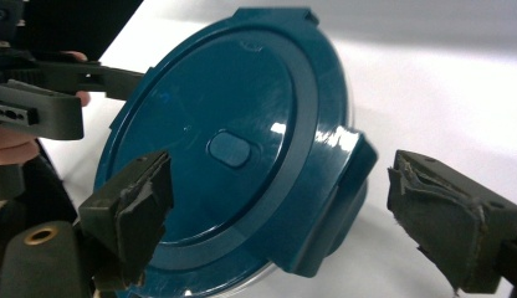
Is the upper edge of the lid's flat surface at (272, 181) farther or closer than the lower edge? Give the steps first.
Normal (right, down, forward): (-0.50, -0.37, -0.79)
Result: Farther.

